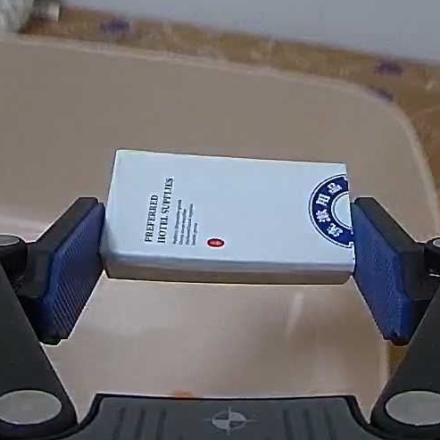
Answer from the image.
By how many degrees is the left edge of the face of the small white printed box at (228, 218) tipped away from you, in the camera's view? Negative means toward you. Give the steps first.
Normal (right, down, forward): x=0.08, y=-0.50, z=-0.86
Result: -6
